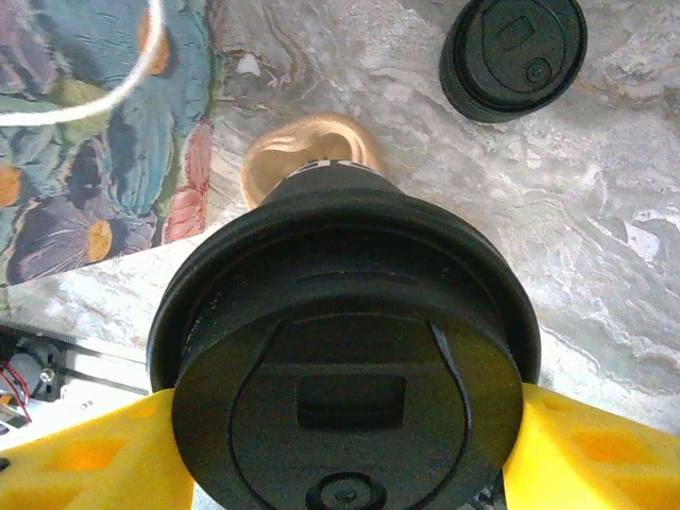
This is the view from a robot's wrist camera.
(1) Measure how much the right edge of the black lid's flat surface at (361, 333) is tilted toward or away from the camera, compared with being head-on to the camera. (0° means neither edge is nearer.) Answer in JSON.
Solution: {"direction": "away", "degrees": 5}
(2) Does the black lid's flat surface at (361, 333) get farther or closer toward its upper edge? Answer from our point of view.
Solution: Closer.
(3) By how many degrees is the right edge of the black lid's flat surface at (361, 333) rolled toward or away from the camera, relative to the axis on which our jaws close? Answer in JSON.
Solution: {"direction": "away", "degrees": 2}
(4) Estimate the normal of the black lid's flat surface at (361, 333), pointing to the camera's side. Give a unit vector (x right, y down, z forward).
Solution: (0.03, 0.40, -0.91)
